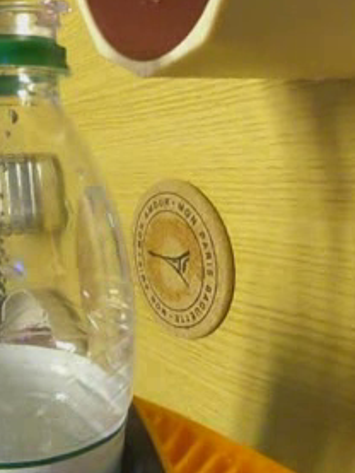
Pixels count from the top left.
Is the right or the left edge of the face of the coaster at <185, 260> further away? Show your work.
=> Normal (right, down, forward): x=-0.83, y=0.12, z=-0.55
Result: Left.
